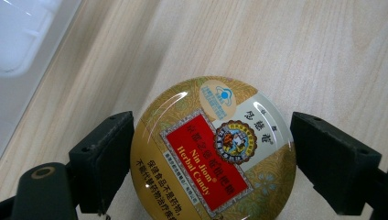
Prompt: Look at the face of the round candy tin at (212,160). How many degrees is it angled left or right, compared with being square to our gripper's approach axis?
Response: Left by 1 deg.

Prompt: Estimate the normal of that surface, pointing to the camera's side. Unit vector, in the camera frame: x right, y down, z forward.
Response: x=-0.02, y=-0.13, z=-0.99

